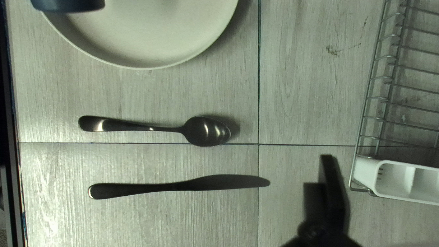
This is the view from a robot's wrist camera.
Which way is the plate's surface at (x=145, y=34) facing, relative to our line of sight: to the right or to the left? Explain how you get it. Normal (right, down, forward): (-0.08, 0.03, -1.00)
Result: Left
